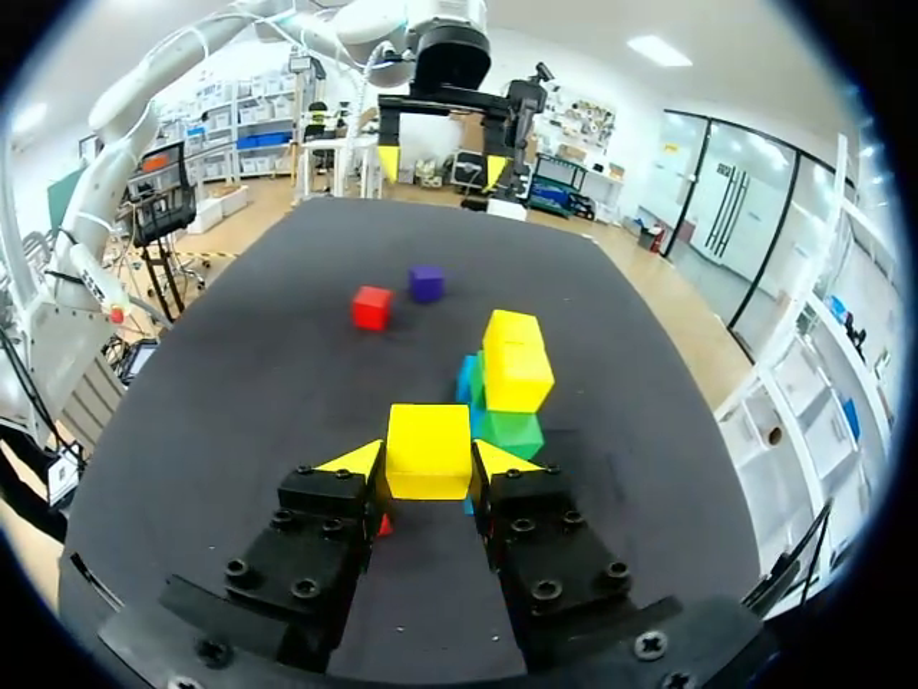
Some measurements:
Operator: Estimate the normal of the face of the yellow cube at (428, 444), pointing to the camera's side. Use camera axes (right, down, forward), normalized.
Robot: (0.09, -0.73, -0.67)
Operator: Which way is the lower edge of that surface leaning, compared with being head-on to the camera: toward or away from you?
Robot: Toward me
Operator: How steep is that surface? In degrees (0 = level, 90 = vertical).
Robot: 5°
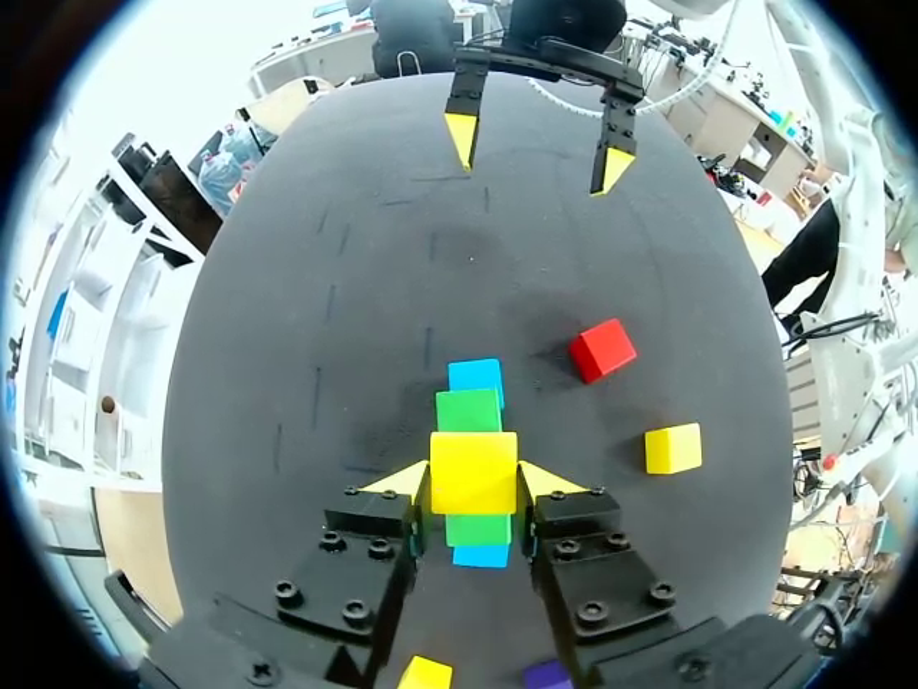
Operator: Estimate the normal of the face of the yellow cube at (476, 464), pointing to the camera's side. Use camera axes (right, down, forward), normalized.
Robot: (-0.04, -0.63, -0.78)
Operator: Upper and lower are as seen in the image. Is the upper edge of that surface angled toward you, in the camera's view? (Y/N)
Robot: N
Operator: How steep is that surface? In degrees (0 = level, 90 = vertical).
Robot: 19°
